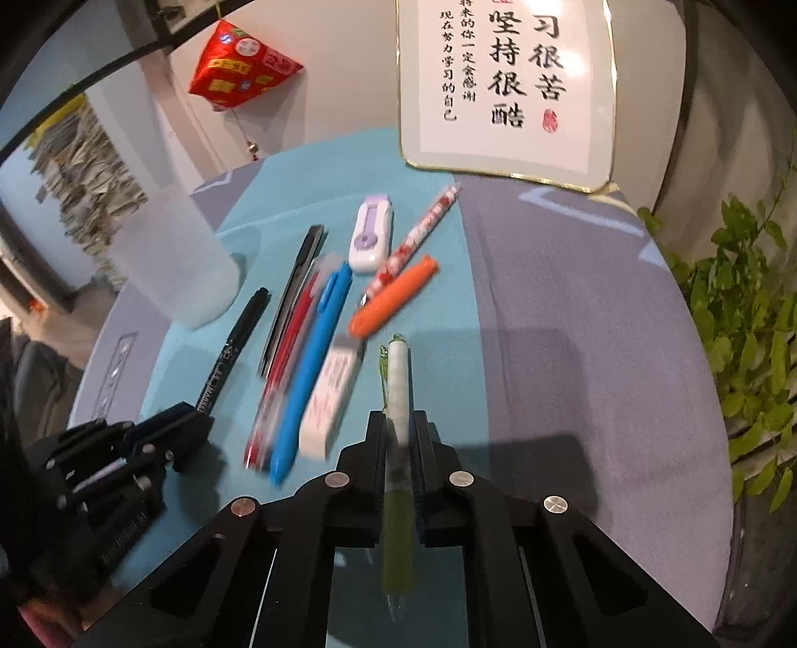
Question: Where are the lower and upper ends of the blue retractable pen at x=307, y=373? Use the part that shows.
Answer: x=273, y=485 and x=347, y=263

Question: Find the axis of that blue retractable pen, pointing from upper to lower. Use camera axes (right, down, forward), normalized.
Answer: (-0.19, 0.83, -0.52)

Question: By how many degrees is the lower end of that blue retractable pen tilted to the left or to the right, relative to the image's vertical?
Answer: 18° to the left.

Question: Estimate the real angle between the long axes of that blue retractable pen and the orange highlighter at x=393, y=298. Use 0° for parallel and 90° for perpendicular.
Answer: 33°.

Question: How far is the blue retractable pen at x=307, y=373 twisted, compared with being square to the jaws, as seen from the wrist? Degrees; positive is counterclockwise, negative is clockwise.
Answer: -15

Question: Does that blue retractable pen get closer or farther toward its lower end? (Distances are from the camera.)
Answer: Closer.

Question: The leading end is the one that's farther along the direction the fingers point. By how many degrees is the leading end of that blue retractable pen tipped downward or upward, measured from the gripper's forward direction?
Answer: 46° upward.

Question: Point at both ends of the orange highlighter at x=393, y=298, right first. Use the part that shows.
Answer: x=435, y=259 and x=352, y=338

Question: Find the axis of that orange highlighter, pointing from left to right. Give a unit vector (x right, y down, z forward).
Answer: (0.68, -0.68, 0.27)

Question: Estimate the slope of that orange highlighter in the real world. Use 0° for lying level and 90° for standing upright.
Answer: 1°.

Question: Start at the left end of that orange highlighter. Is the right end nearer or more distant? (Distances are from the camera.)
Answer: More distant.

